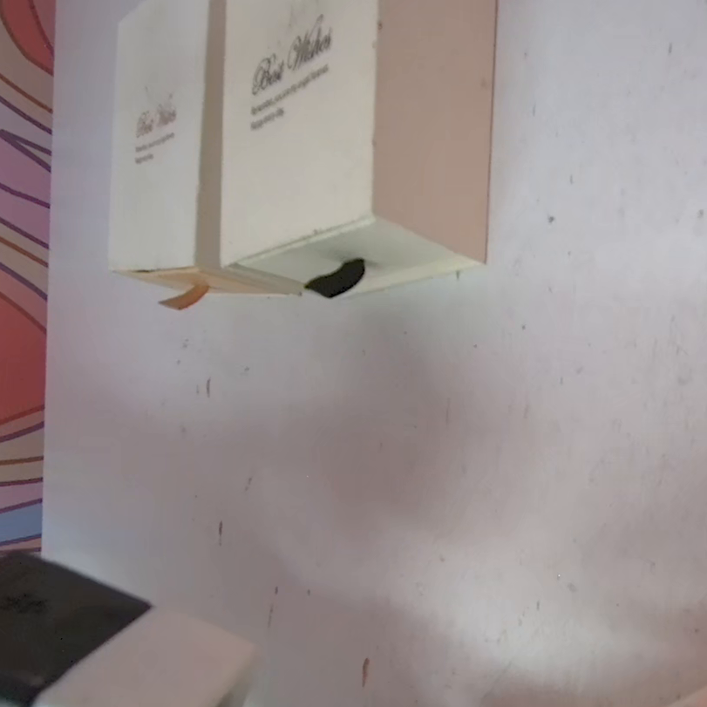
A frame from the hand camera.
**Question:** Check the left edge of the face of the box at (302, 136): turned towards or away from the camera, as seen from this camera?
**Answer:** Away

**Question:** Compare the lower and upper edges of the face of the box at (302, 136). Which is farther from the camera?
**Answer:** Upper

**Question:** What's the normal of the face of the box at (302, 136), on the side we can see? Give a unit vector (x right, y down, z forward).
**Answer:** [-0.85, -0.17, -0.50]

